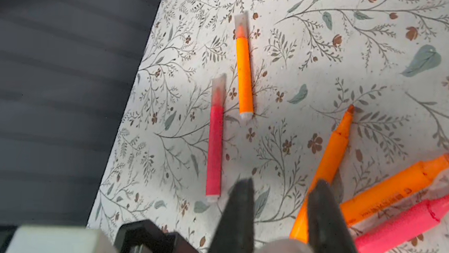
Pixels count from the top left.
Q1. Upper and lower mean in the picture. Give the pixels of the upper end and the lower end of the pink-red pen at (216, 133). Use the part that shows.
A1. (219, 73) and (212, 200)

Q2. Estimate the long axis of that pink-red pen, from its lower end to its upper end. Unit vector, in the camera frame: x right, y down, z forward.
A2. [0.02, -0.96, 0.26]

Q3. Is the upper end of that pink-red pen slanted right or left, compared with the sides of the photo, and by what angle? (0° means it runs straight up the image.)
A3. 3 degrees right

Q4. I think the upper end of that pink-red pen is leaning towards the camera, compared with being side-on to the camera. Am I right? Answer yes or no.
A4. no

